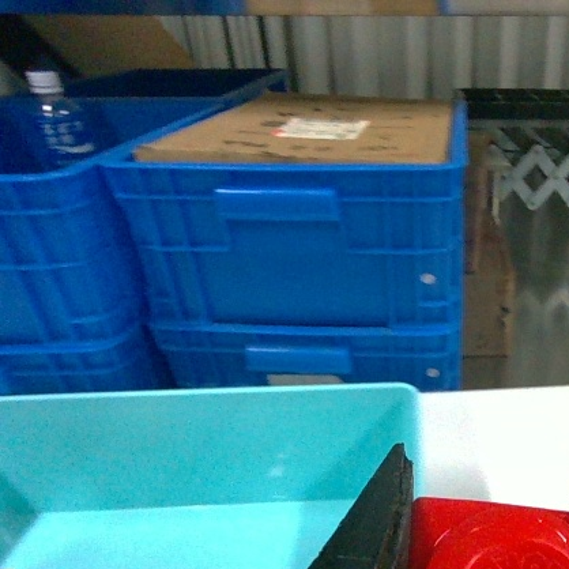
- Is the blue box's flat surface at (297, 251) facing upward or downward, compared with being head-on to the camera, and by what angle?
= 24° downward
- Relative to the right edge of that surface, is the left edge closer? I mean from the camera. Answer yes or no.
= No
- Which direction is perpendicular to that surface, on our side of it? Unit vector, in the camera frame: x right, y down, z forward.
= (-0.27, 0.44, -0.86)
